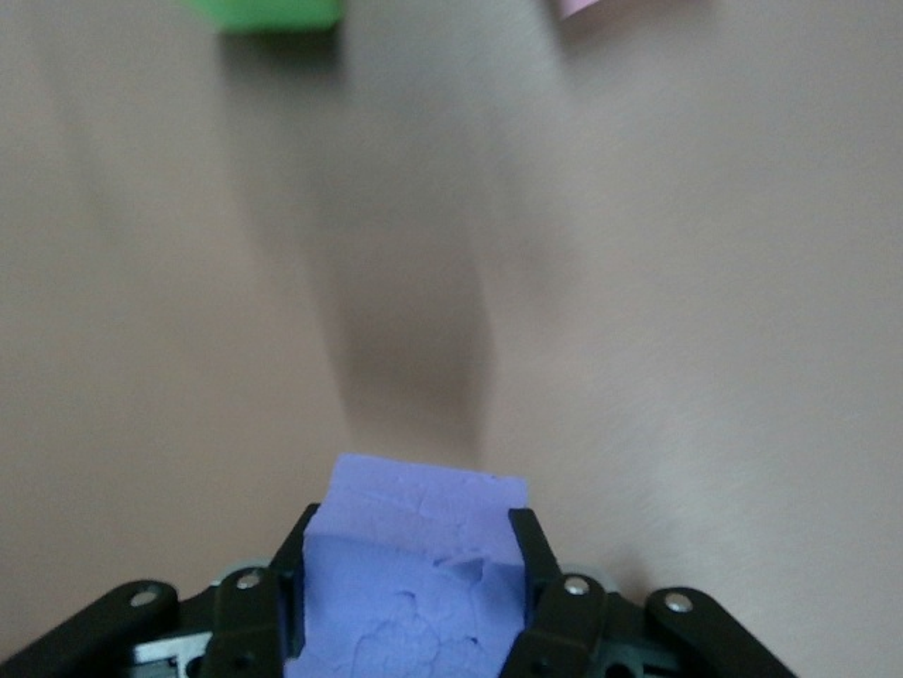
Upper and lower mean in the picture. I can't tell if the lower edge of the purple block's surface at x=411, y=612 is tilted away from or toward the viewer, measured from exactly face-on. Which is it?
Away from the viewer.

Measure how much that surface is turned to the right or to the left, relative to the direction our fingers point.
0 degrees.

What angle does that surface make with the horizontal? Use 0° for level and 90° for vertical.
12 degrees.

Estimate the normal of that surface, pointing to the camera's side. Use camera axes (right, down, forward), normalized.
x=0.00, y=0.07, z=-1.00

